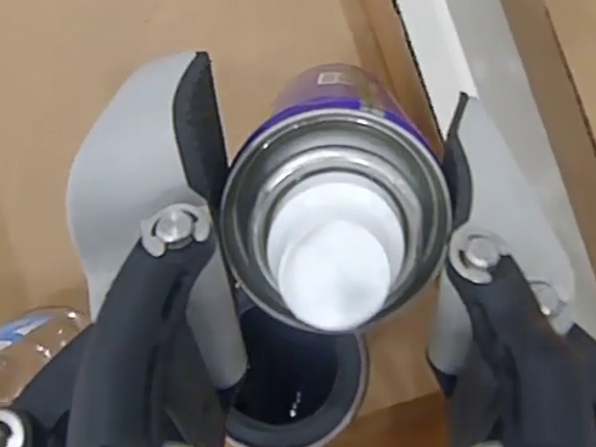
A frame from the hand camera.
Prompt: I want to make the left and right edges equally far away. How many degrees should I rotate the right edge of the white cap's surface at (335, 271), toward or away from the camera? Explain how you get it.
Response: Normal (right, down, forward): (-0.15, -0.08, -0.98)
Result: turn it away from the camera by 5 degrees

